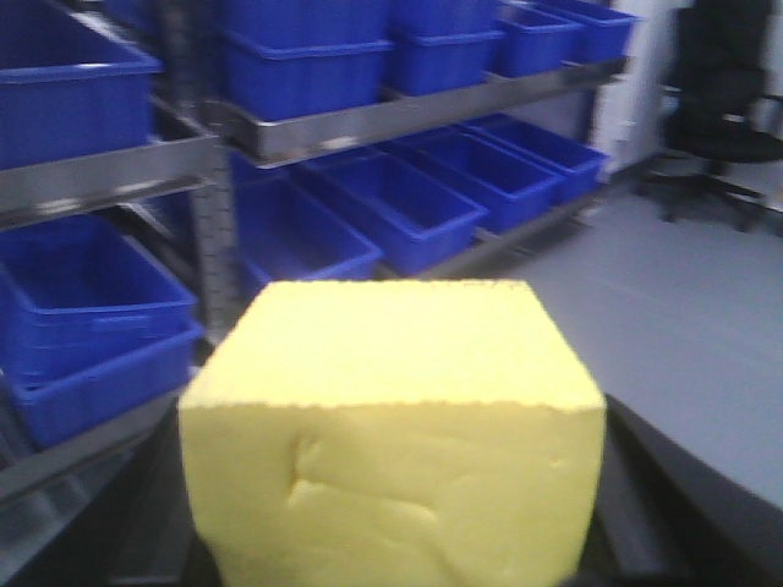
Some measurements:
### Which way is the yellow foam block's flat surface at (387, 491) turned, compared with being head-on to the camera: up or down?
Down

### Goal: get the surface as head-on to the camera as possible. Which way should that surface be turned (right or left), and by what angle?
Turn it left by 1°

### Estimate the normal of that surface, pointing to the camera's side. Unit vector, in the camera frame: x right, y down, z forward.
x=0.02, y=0.31, z=-0.95

